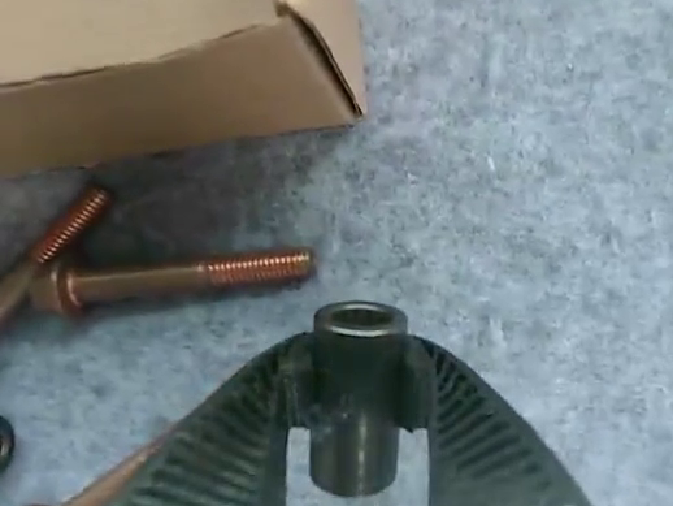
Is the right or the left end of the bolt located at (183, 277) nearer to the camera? right
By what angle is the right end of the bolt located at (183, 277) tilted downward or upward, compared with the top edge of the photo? up by 6°
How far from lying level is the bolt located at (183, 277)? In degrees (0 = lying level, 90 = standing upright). 4°
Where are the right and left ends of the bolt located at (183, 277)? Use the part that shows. (314, 263) and (30, 295)
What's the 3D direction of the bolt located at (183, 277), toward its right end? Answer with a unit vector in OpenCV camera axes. x=0.98, y=-0.11, z=-0.16
